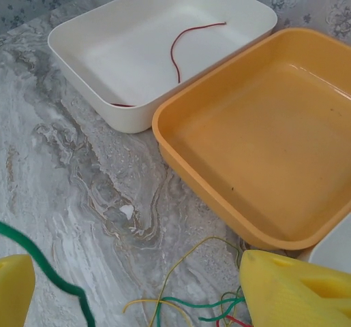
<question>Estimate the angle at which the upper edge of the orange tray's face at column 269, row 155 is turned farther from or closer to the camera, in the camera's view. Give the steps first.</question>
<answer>Normal (right, down, forward): x=0.07, y=-0.50, z=-0.86
Result: farther by 34 degrees</answer>
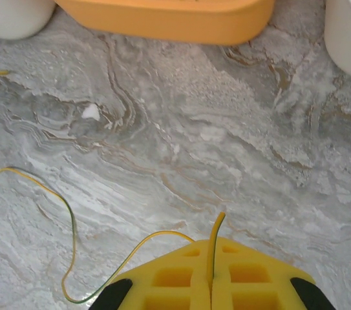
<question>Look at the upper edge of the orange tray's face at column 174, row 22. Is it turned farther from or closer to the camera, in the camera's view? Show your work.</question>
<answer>Normal (right, down, forward): x=-0.18, y=0.98, z=0.07
Result: closer</answer>
